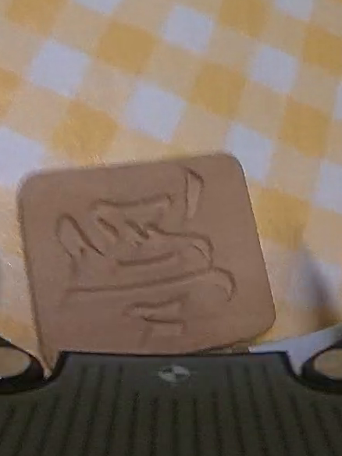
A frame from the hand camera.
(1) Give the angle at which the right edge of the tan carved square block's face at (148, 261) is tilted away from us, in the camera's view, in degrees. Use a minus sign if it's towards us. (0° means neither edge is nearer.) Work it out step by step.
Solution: Normal (right, down, forward): [0.25, -0.18, -0.95]
Result: 13
